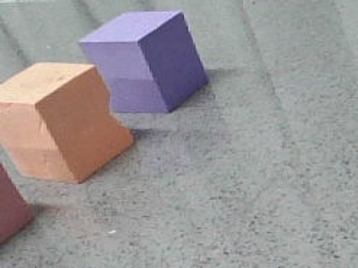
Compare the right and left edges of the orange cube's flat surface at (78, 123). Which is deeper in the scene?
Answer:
the right edge
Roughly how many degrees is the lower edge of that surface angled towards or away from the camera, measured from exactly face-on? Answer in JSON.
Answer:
{"direction": "towards", "degrees": 1}
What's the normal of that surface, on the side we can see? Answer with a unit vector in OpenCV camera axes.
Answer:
[0.67, 0.00, -0.74]
